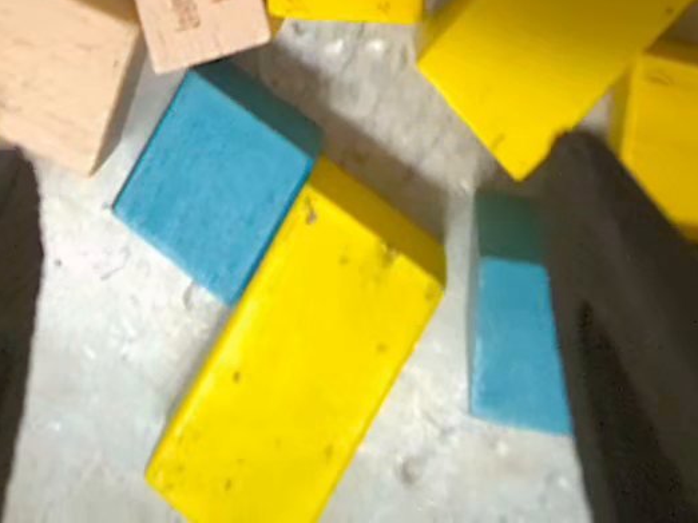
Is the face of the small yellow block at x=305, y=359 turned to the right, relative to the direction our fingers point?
no
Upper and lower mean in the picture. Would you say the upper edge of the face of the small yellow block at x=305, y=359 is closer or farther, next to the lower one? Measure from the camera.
closer
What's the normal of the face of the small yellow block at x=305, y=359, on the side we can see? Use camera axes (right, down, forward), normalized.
x=-0.07, y=0.42, z=-0.91
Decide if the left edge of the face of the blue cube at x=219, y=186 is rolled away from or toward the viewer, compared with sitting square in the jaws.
away from the viewer
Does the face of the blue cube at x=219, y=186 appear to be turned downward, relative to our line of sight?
yes
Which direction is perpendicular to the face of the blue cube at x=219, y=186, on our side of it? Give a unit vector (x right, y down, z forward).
x=-0.09, y=0.41, z=-0.91
